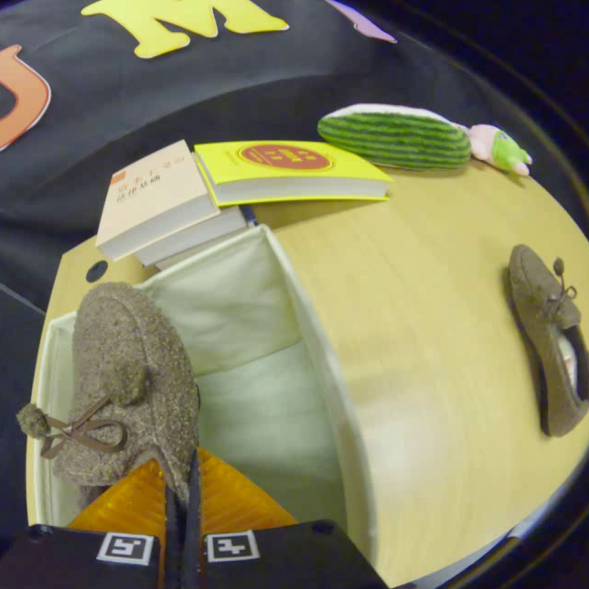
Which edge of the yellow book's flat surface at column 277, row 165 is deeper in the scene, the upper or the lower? Upper.
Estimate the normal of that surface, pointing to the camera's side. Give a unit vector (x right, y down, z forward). [0.16, -0.64, -0.75]
